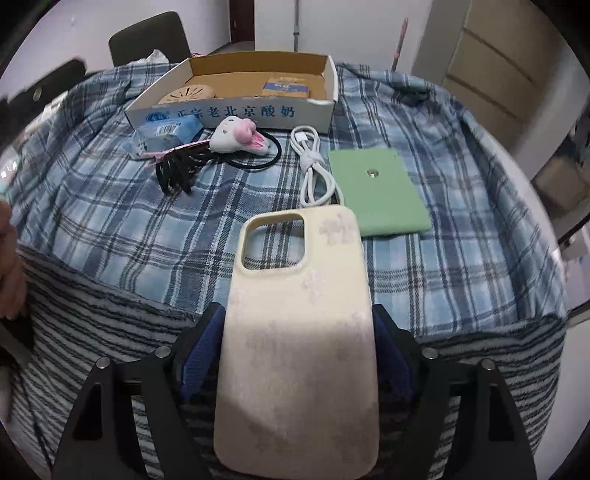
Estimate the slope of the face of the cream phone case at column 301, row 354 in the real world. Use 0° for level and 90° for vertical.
15°
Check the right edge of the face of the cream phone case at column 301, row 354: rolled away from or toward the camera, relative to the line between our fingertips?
toward
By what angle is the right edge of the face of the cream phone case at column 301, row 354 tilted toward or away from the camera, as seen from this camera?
toward by 7°
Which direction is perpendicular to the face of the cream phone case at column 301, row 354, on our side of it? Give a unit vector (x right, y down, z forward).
x=-0.15, y=-0.59, z=-0.80
